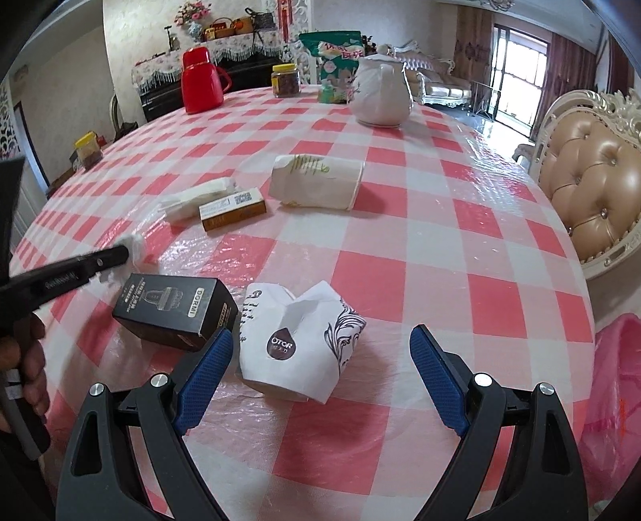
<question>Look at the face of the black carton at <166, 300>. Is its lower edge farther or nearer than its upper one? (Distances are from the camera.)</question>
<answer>Nearer</answer>
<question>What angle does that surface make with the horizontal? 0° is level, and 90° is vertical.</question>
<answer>1°</answer>
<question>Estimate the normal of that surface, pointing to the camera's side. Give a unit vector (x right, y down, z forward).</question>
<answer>(-0.05, -0.64, -0.77)</answer>
